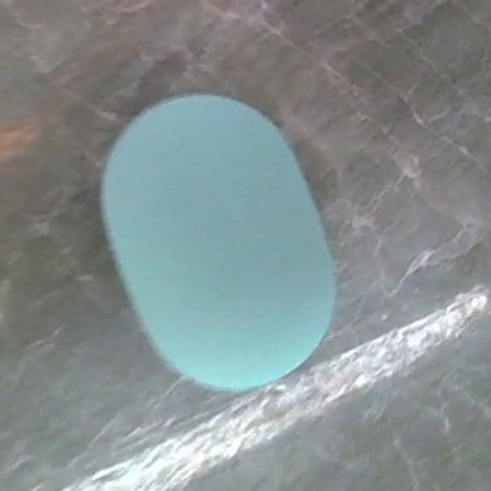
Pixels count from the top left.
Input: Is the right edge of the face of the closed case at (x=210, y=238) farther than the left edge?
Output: yes
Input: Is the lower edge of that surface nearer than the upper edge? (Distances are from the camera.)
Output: no
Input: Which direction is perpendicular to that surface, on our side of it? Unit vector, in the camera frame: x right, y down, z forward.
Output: x=0.20, y=0.23, z=-0.95
